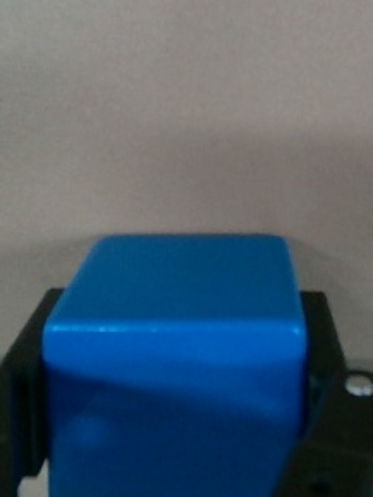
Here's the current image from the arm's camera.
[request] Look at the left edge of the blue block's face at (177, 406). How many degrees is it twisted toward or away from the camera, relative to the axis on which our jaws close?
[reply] toward by 1 degree
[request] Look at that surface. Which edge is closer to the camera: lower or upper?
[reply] upper
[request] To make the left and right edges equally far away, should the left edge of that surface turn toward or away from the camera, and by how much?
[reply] turn it toward the camera by 3 degrees
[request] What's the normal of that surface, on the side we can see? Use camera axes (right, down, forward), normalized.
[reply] [-0.04, 0.33, -0.94]
